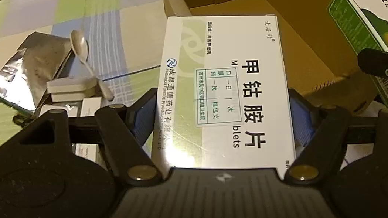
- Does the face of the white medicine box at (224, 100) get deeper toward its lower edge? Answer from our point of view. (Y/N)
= N
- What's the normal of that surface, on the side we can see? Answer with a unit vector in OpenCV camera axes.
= (-0.11, -0.38, -0.92)
